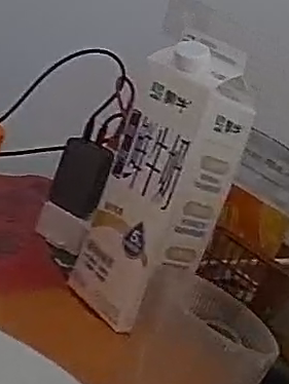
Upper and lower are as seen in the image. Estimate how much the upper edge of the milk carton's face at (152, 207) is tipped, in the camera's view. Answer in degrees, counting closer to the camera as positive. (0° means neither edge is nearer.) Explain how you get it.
Normal (right, down, forward): (-0.60, -0.11, -0.79)
Result: -7
